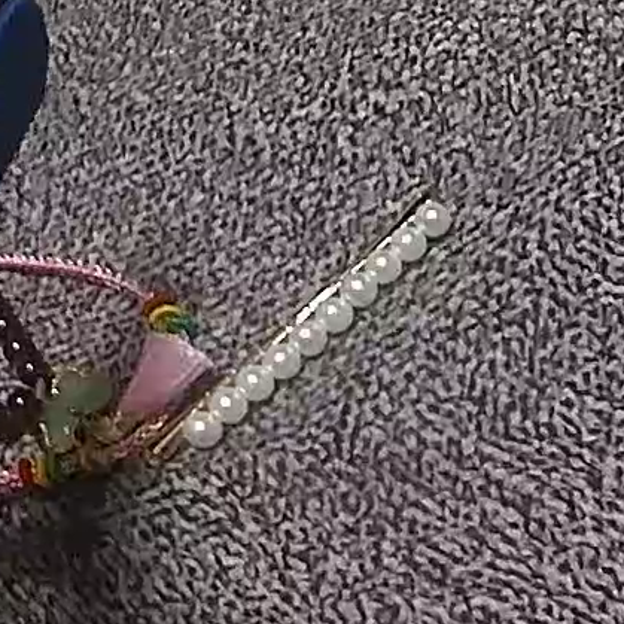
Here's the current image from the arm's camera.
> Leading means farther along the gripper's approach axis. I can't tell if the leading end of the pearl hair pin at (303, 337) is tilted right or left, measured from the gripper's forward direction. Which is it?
right
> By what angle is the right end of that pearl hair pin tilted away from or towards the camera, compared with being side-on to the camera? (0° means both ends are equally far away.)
3° away from the camera
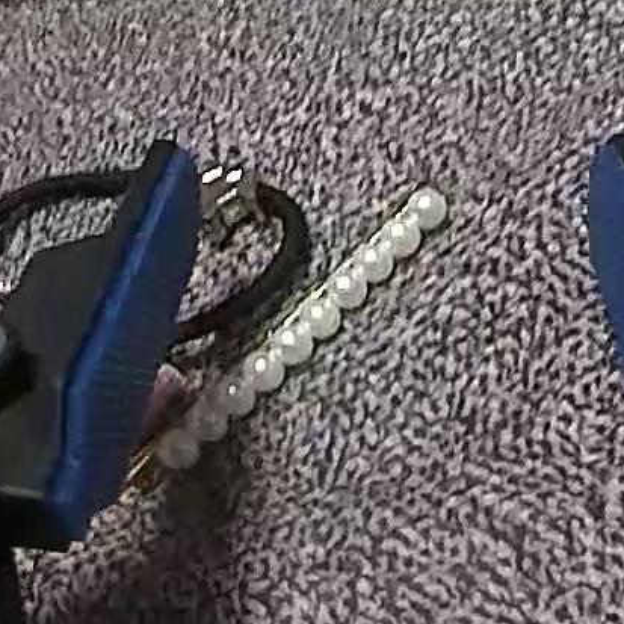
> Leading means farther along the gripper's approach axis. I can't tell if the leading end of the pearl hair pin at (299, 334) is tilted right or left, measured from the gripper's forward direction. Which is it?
right
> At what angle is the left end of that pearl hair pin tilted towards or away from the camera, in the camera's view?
2° towards the camera
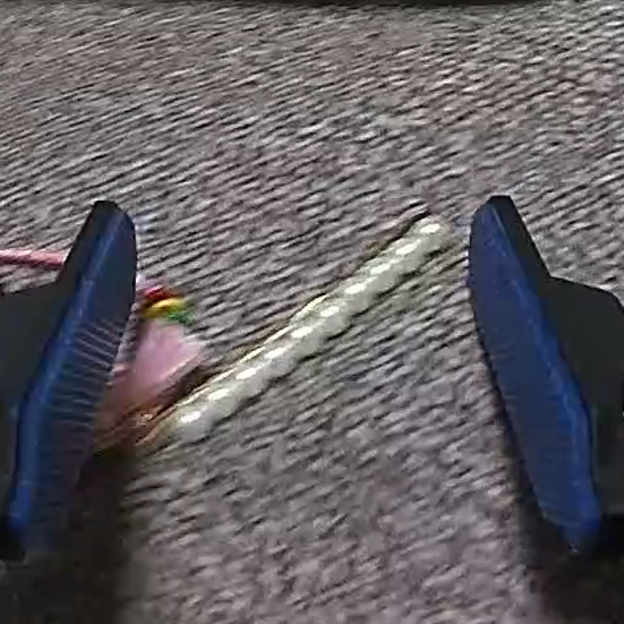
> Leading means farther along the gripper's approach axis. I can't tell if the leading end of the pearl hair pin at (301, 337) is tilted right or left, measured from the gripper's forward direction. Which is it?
right
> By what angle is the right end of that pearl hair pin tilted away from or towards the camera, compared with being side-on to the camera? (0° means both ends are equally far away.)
11° away from the camera
